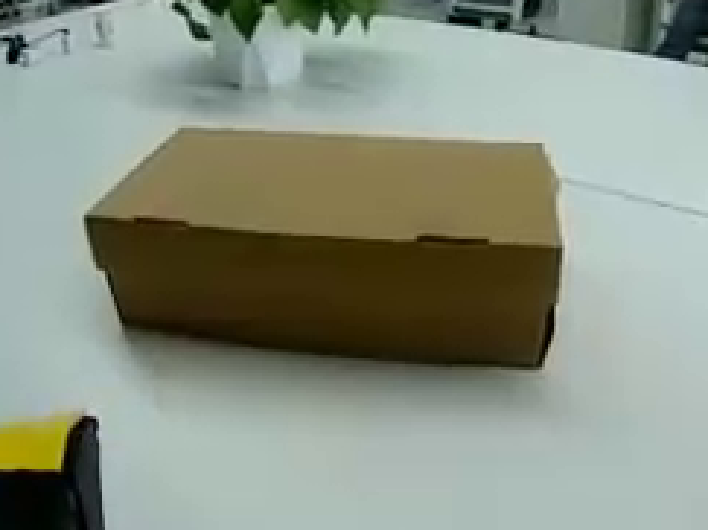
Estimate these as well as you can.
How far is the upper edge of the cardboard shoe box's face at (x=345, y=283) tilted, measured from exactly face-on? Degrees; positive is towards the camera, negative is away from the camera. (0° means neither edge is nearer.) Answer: 37
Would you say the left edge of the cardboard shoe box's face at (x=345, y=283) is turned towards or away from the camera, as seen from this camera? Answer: away from the camera
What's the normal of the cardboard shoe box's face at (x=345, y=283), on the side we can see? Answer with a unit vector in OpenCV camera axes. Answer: [-0.20, 0.57, -0.80]
